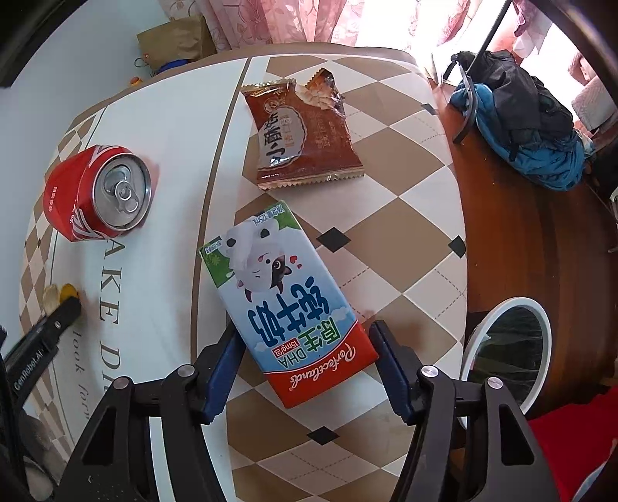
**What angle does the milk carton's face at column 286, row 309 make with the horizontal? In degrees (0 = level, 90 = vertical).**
1°

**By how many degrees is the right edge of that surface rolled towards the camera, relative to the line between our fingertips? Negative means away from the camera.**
4

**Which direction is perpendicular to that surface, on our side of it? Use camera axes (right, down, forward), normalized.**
x=-0.06, y=-0.20, z=-0.98

